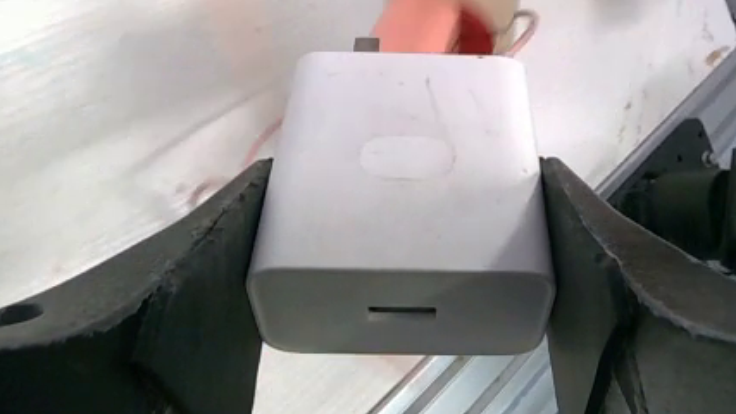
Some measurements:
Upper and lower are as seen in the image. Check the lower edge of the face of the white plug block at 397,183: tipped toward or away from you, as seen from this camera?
Toward
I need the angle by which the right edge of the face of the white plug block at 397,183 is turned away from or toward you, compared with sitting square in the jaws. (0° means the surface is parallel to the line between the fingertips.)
3° away
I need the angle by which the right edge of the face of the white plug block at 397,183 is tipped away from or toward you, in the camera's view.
0°
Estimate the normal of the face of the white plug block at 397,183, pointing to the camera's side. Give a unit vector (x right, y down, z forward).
[-0.03, -0.50, -0.86]
